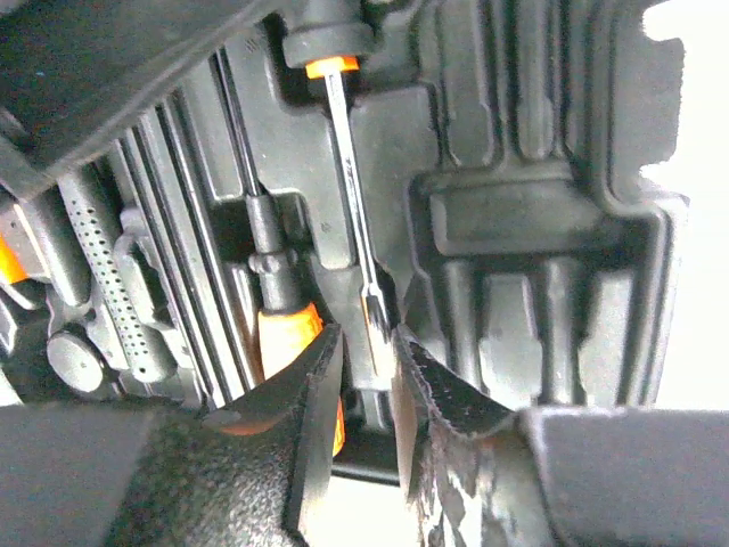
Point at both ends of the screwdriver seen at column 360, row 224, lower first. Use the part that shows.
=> column 389, row 378 and column 329, row 57
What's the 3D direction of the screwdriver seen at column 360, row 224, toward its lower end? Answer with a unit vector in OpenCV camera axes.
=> (0.17, 0.91, 0.38)
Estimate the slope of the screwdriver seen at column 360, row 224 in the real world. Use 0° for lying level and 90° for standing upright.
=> 2°.
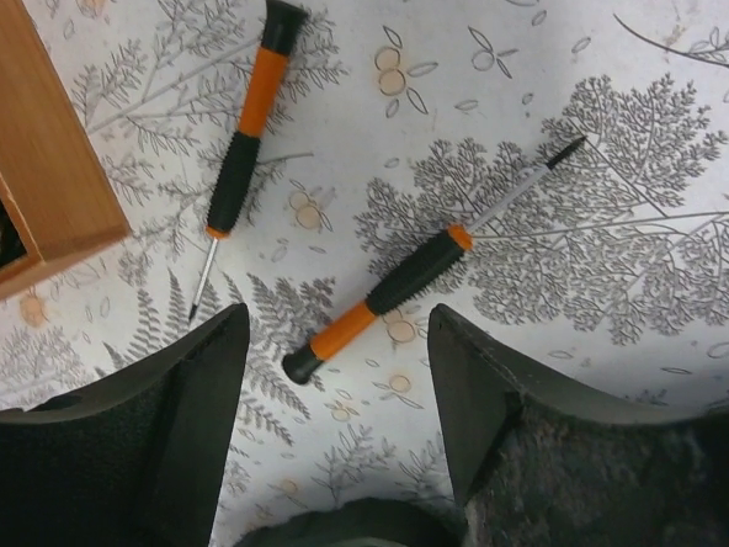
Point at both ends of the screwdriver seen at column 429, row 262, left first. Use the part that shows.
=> column 287, row 375 and column 585, row 136
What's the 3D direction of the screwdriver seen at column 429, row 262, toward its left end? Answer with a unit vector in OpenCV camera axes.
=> (-0.73, 0.61, 0.29)
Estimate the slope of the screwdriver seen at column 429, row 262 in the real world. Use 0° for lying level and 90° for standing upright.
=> 7°.
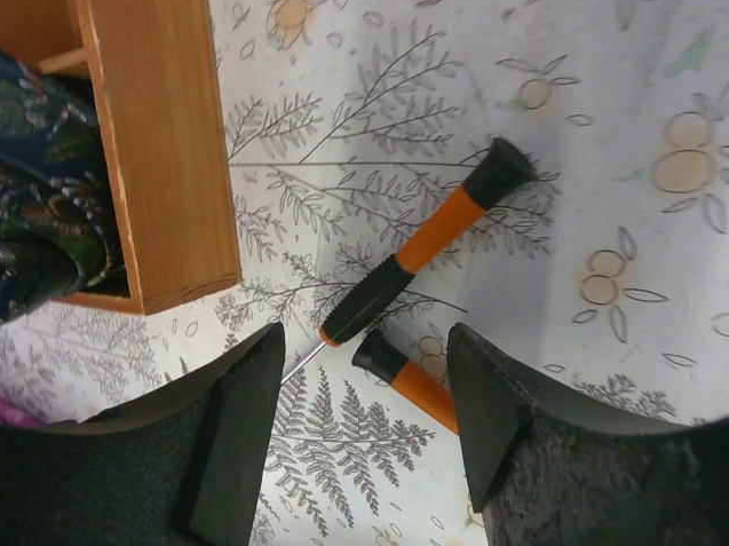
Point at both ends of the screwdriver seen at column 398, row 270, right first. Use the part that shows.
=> column 521, row 152 and column 280, row 382
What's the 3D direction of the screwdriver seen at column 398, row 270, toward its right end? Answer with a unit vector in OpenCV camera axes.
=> (0.60, -0.61, -0.53)
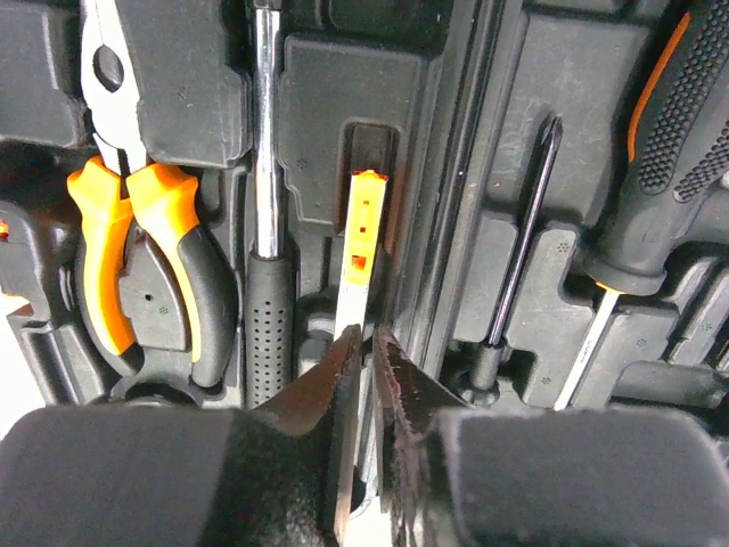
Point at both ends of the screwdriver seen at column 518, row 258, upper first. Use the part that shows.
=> column 559, row 117 and column 479, row 389
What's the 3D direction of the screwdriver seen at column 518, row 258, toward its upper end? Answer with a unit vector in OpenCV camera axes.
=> (0.11, -0.88, -0.46)
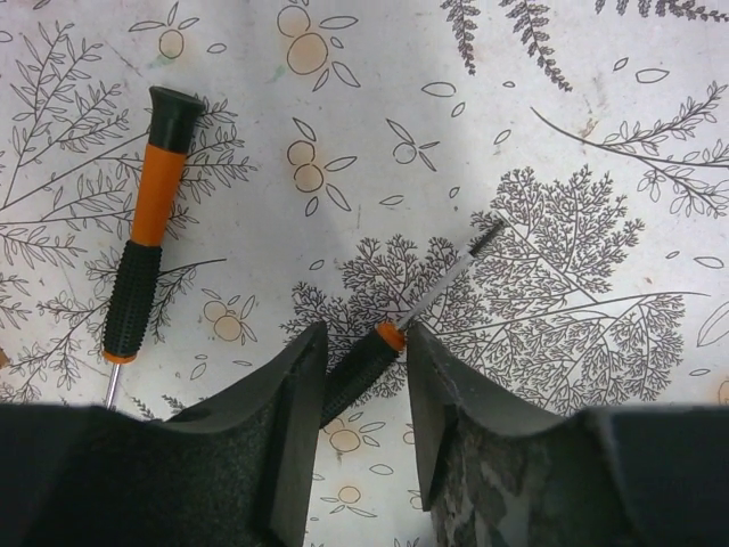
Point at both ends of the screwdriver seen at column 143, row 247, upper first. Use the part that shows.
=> column 180, row 92 and column 107, row 407
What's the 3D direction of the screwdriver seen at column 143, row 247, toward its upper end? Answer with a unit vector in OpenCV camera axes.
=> (0.35, -0.90, -0.27)
